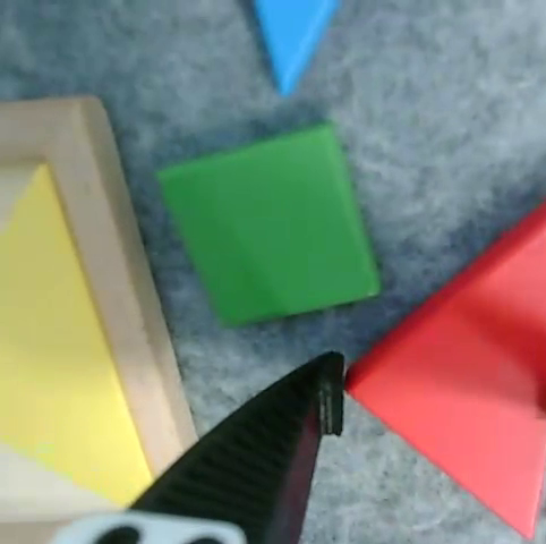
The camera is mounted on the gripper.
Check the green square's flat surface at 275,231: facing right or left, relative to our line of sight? Left
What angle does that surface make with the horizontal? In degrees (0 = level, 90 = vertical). 0 degrees
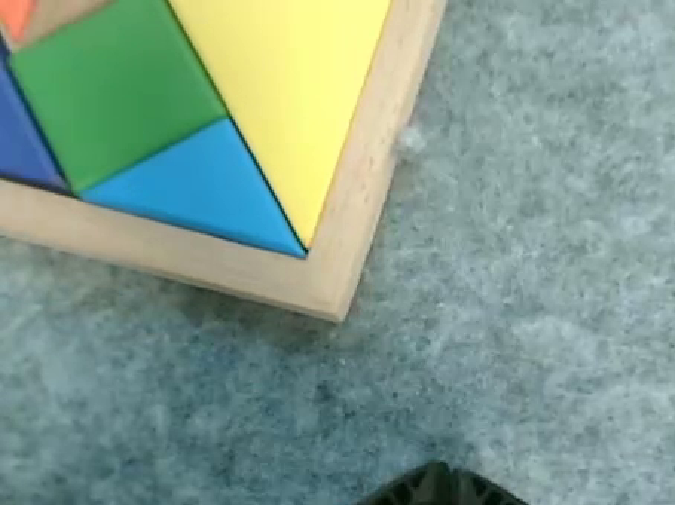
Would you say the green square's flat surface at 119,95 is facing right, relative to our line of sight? No
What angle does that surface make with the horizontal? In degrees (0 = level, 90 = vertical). 2 degrees
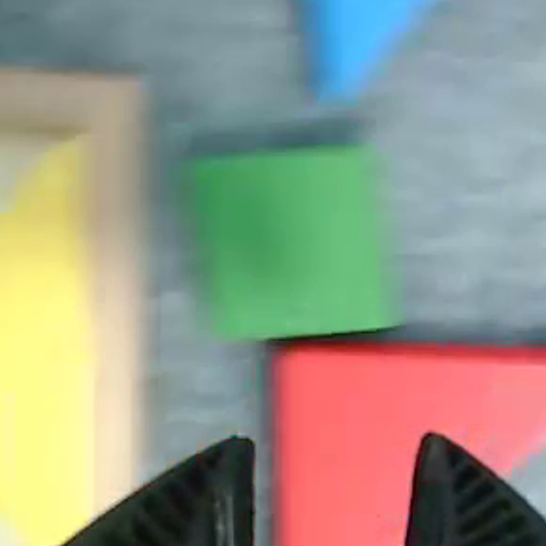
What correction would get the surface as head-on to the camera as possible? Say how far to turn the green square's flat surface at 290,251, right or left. Turn it 4 degrees right
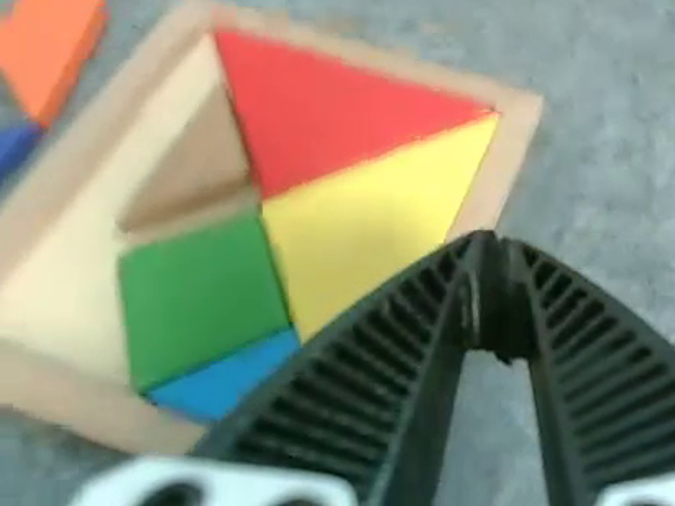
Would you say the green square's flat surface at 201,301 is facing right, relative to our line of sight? No
